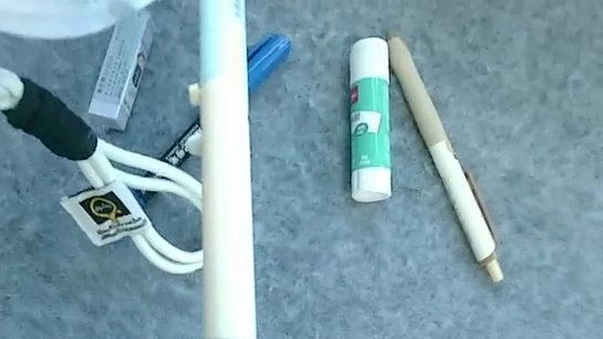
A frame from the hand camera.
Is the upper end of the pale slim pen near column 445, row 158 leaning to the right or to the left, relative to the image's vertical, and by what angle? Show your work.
Ends: upper column 389, row 33; lower column 500, row 280
Result: left by 24°

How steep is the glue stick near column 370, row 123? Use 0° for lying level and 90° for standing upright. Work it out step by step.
Ends: lower column 372, row 201; upper column 367, row 38
Axis, upper to lower (right, down, forward): x=0.02, y=0.94, z=-0.33
Up: x=0.13, y=-0.32, z=-0.94
Result: 1°

